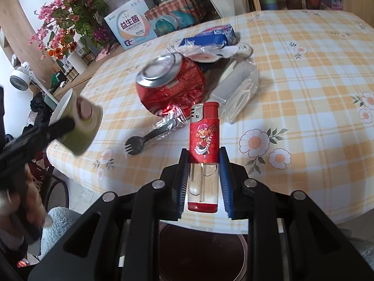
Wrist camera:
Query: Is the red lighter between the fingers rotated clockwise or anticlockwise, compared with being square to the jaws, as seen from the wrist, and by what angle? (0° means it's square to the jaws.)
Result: Clockwise by 2 degrees
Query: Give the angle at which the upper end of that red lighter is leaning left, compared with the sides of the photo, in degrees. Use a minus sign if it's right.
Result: -2
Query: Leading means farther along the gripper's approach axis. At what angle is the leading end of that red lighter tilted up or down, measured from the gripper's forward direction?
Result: Up by 60 degrees
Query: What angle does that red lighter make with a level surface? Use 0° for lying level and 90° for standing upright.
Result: 23 degrees
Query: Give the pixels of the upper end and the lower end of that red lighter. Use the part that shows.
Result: 205,101 and 201,212
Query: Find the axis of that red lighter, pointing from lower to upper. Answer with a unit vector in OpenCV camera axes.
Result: x=0.05, y=-0.99, z=0.09
